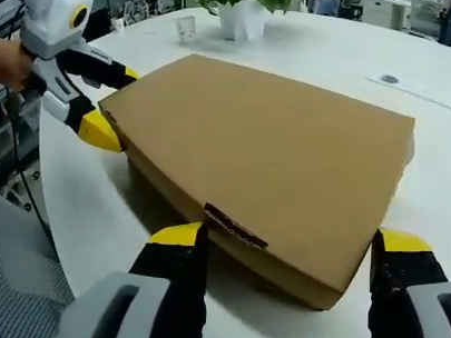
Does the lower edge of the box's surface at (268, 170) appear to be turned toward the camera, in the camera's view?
yes
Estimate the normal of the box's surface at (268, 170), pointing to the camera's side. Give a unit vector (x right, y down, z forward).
x=-0.18, y=-0.68, z=-0.71
